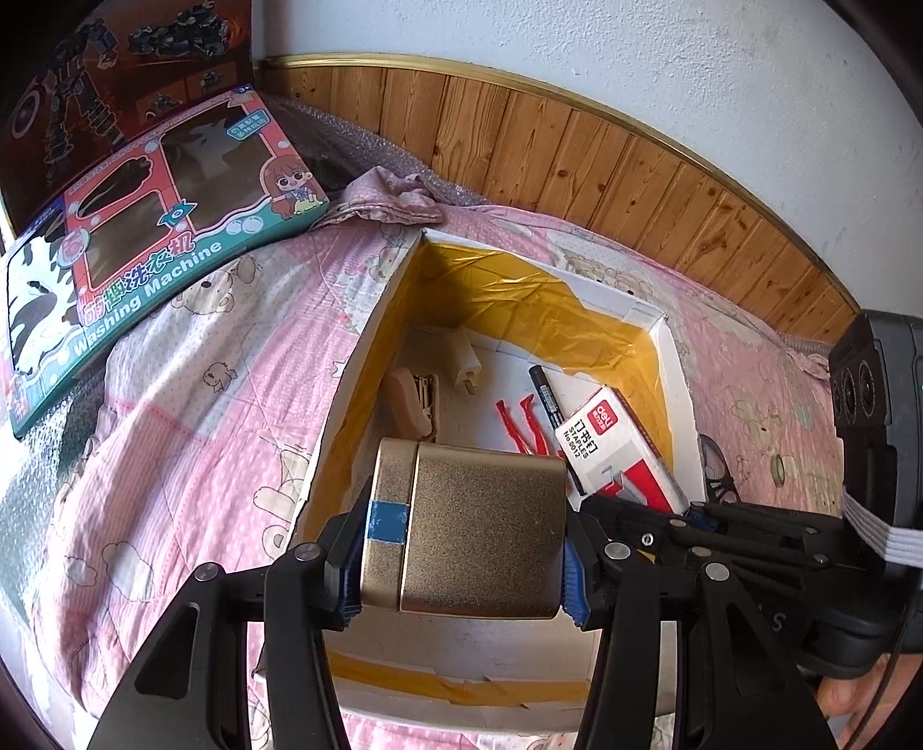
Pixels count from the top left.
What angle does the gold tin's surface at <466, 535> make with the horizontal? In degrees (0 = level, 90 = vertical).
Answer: 8 deg
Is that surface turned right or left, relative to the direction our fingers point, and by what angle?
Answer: right by 9 deg
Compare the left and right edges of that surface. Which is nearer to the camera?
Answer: left
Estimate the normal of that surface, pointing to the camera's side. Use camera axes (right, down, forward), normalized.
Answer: (0.13, -0.46, -0.88)
